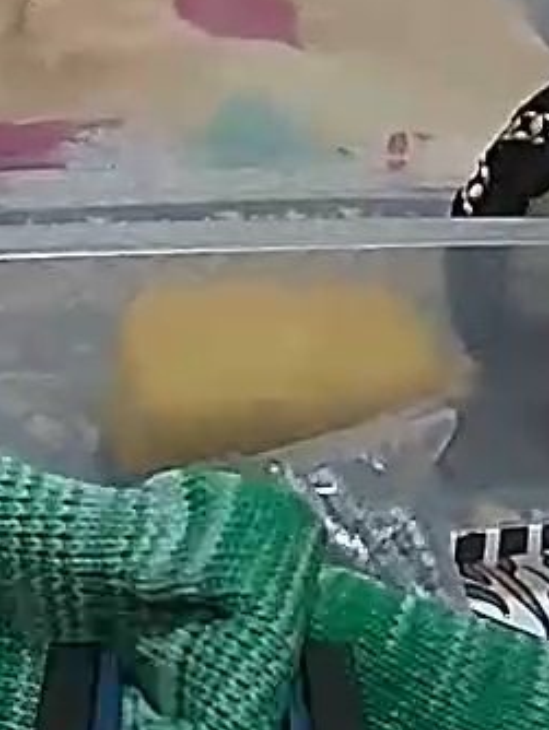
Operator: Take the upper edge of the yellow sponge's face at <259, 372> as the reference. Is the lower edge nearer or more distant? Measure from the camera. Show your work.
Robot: Normal (right, down, forward): (0.29, 0.65, -0.70)
Result: more distant
